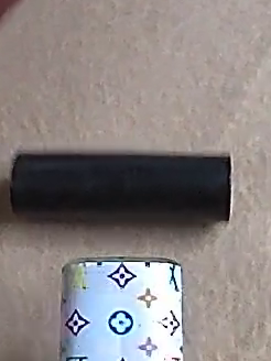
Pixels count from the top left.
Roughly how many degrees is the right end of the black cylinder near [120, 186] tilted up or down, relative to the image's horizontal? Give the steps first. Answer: Ends: right [231, 188]; left [10, 186]
Result: 1 deg down
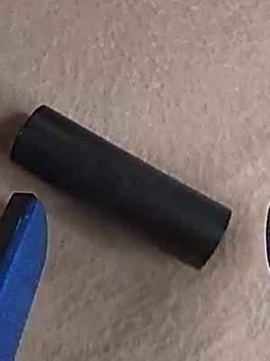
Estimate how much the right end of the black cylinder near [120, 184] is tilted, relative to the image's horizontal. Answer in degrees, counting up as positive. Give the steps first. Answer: Ends: right [219, 242]; left [22, 124]
Result: -31
